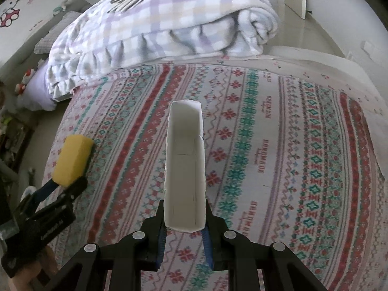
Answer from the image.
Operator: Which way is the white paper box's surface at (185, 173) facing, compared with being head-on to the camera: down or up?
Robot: up
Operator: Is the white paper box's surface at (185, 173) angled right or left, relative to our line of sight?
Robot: left
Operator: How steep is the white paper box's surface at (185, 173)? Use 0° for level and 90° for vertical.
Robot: 6 deg
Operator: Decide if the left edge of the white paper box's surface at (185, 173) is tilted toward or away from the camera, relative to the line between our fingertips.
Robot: away from the camera
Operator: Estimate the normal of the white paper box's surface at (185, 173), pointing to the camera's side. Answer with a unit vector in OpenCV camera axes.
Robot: [-0.11, -0.43, -0.90]
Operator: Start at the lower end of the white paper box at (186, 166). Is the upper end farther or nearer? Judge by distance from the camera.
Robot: farther
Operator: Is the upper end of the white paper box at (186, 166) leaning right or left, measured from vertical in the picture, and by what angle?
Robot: 0 deg
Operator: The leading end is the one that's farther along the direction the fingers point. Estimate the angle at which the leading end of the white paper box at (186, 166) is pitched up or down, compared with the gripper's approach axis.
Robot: up by 55 deg
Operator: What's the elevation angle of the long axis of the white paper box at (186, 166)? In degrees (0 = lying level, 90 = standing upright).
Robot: 1 deg
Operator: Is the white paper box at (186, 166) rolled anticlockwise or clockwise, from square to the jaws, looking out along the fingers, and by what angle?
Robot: 0 deg
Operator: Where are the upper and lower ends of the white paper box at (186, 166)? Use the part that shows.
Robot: (186, 100) and (185, 232)
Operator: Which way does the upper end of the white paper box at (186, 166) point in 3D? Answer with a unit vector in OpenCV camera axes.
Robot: [-0.02, -0.90, 0.44]
